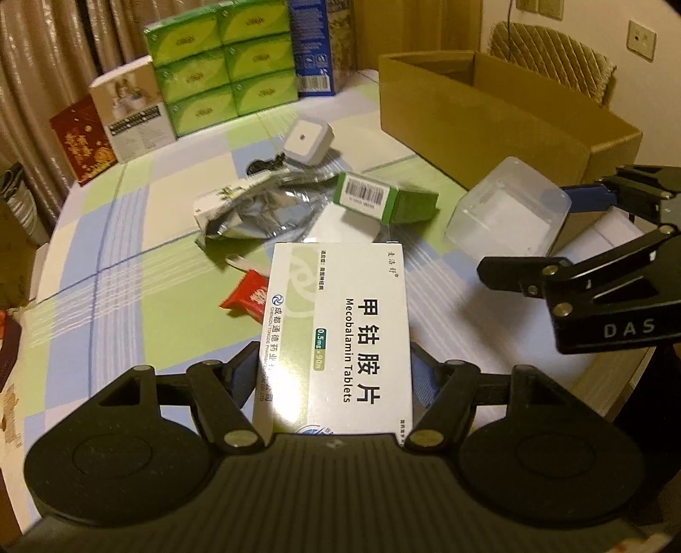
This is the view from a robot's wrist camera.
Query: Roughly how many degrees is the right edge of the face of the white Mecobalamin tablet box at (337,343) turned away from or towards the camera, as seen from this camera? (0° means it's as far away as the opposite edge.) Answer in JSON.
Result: {"direction": "towards", "degrees": 2}
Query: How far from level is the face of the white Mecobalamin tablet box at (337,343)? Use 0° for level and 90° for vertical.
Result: 10 degrees.
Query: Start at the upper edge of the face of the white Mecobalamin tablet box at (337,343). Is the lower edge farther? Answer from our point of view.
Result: No.
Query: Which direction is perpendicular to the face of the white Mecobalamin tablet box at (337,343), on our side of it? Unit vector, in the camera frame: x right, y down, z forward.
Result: (-0.02, -0.50, -0.87)
